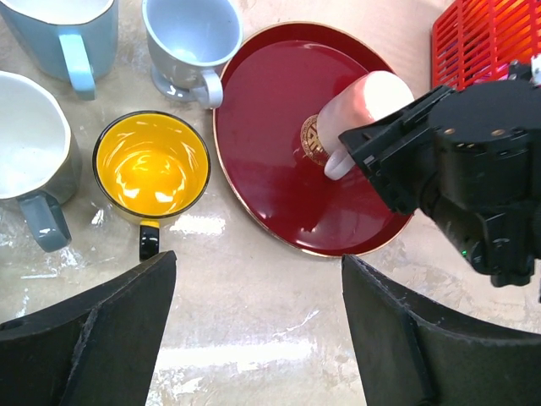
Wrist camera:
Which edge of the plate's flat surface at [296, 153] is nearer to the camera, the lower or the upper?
lower
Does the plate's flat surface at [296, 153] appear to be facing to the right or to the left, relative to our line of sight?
right
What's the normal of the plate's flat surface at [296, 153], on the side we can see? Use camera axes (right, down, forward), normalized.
x=0.36, y=-0.18, z=-0.91
